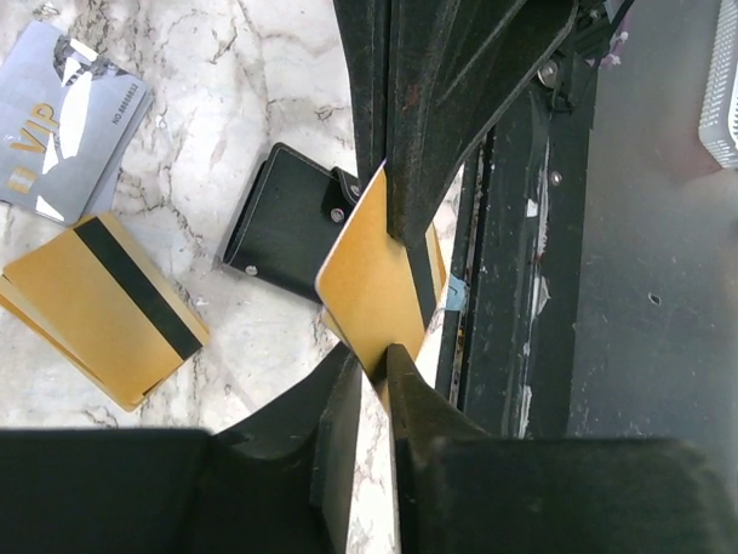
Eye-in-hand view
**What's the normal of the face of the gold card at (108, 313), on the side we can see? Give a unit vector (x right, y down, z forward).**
x=0.49, y=-0.09, z=-0.86

